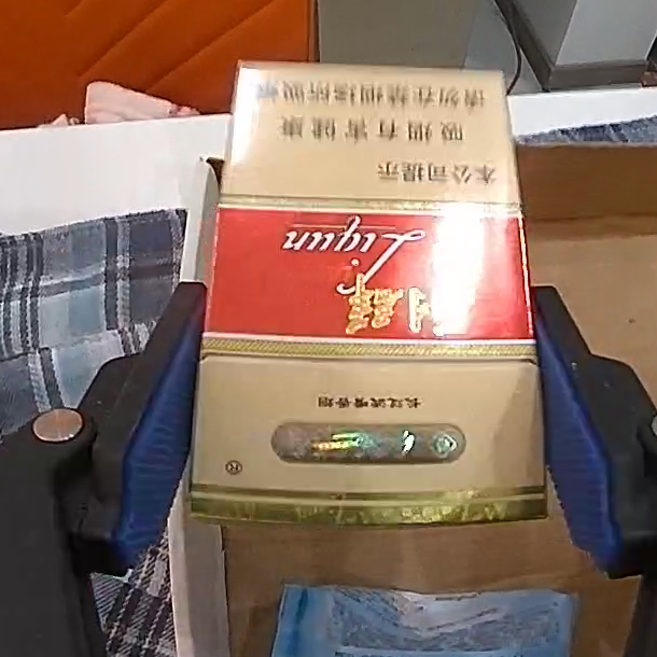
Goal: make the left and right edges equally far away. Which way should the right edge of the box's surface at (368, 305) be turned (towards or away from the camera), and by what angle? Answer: turn it 5 degrees towards the camera
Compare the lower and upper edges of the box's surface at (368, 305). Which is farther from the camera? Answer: upper
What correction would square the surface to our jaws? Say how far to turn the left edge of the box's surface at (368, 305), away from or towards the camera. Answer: turn it 3 degrees away from the camera
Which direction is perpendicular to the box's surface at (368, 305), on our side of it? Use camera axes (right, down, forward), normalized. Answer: (0.03, -0.28, -0.96)
